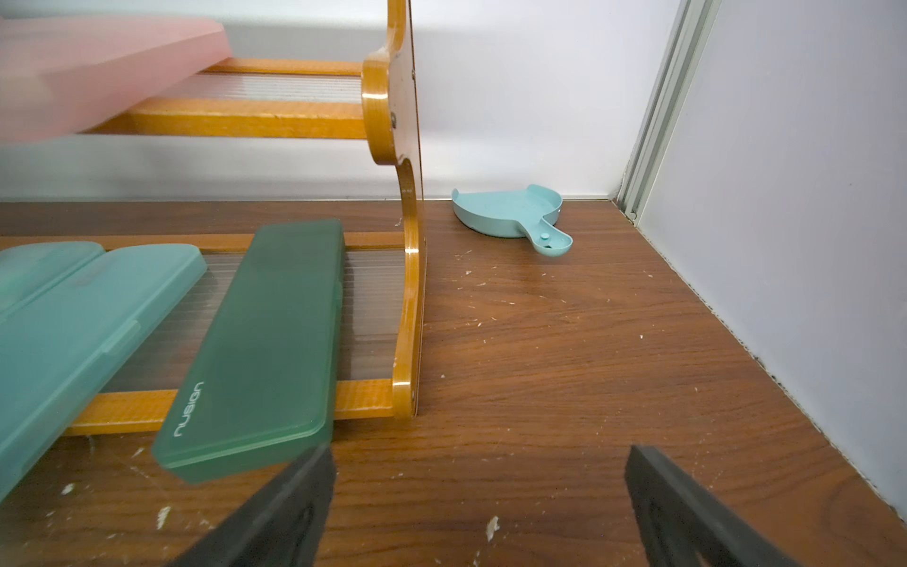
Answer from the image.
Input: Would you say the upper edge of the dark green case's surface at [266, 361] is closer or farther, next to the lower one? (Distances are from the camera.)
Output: Farther.
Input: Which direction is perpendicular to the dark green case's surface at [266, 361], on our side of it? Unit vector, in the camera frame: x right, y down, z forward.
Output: [-0.01, -0.80, -0.60]
